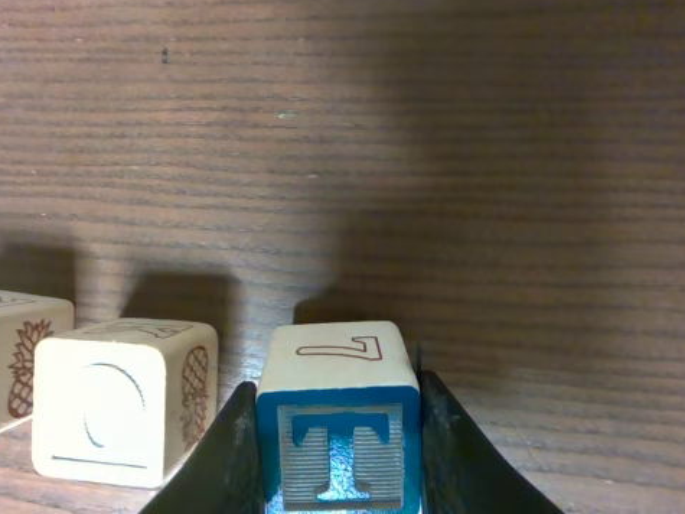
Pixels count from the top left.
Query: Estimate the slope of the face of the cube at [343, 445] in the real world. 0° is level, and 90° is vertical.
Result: 11 degrees
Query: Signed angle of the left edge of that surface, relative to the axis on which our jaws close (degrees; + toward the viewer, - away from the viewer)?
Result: 2
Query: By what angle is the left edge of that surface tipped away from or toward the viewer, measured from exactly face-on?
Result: toward the viewer by 4 degrees
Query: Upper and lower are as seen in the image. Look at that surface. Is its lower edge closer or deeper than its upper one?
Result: deeper
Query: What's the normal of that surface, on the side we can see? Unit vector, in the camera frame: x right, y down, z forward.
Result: x=0.07, y=0.09, z=-0.99
